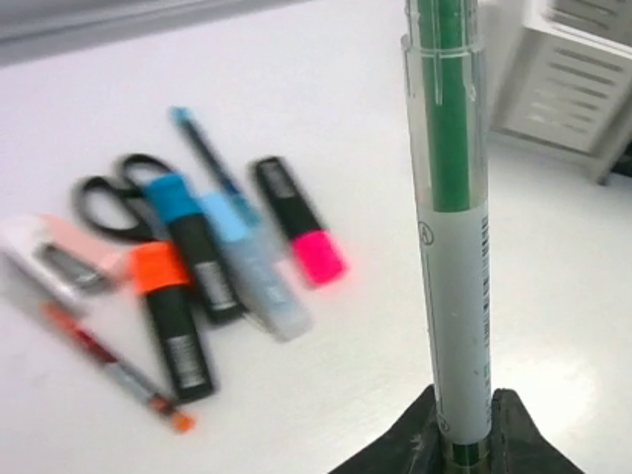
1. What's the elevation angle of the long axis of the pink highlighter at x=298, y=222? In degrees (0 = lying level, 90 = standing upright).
1°
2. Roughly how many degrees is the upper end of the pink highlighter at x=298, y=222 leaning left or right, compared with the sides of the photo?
left by 29°
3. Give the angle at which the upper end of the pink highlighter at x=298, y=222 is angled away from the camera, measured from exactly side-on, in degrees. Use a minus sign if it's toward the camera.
32
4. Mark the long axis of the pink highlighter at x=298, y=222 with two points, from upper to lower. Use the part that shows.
x=263, y=159 and x=330, y=281
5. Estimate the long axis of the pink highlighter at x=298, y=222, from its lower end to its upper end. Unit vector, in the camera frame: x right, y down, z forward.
(-0.41, -0.77, 0.50)
